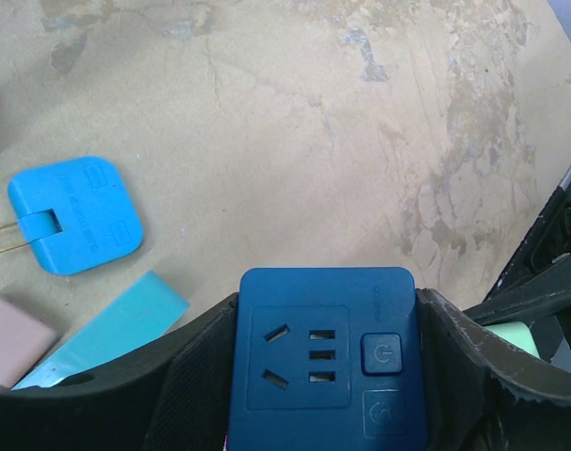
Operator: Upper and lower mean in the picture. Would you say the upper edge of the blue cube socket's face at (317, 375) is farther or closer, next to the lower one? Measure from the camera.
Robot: farther
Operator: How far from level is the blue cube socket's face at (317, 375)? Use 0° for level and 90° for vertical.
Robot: 32°
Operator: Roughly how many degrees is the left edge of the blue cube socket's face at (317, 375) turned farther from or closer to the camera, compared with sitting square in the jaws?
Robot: closer by 4°
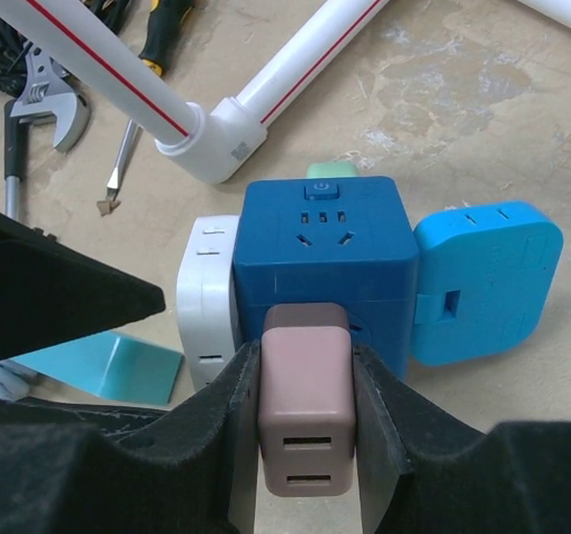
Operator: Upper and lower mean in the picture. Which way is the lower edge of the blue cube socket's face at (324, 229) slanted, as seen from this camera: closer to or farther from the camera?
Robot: closer
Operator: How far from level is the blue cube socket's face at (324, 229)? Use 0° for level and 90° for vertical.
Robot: 36°
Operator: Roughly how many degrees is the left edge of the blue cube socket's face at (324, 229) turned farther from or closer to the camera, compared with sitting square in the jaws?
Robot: farther by 2°
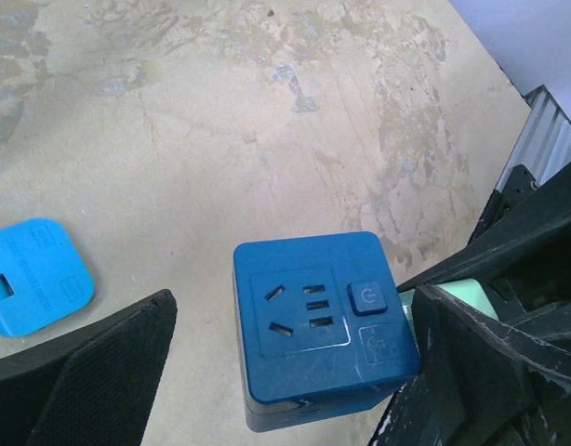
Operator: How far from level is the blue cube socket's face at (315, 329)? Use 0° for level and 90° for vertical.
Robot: 25°
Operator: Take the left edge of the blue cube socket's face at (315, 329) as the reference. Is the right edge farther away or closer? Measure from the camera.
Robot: farther away
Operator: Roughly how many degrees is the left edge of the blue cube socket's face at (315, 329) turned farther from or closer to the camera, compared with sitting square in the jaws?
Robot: closer by 10°
